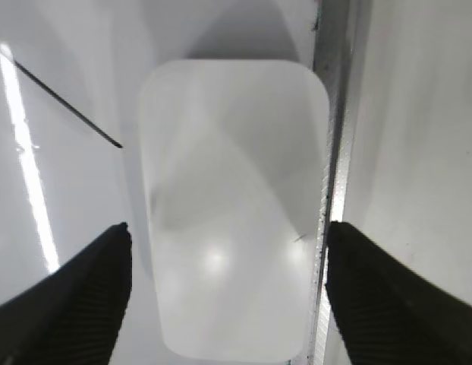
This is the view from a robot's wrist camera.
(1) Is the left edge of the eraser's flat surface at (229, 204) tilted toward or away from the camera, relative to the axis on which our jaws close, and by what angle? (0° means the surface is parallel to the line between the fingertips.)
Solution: 6 degrees away
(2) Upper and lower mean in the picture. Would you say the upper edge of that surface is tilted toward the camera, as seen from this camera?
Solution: yep
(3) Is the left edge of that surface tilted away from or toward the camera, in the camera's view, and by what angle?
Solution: 5 degrees away
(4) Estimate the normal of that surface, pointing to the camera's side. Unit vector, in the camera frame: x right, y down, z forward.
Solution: [-0.06, 0.44, -0.90]
